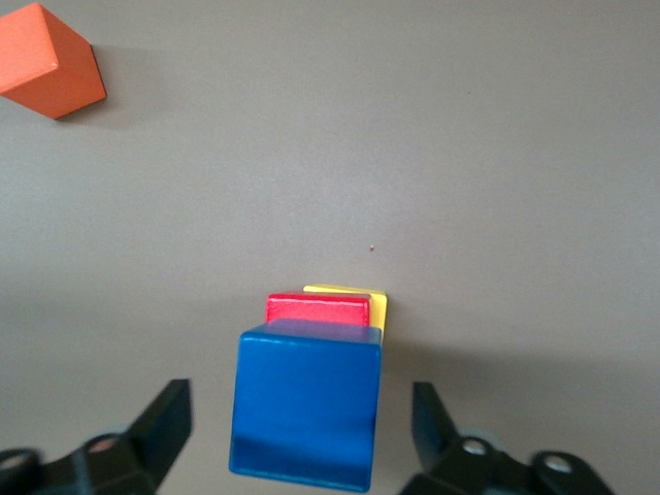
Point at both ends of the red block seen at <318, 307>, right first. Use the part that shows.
<369, 310> and <266, 305>
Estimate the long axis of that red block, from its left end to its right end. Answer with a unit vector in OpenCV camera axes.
x=0.99, y=0.02, z=-0.15
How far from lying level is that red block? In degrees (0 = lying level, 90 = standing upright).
2°
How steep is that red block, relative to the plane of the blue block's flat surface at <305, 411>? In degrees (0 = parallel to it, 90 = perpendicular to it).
1°
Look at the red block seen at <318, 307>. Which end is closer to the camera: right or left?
the right end
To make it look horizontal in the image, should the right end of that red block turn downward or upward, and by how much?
turn it upward by 3°
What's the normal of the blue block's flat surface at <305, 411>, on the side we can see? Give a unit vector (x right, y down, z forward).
x=-0.13, y=-0.06, z=-0.99
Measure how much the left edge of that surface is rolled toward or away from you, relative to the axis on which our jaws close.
away from me by 7°
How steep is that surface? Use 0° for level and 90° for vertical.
1°
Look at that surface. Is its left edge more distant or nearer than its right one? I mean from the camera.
more distant
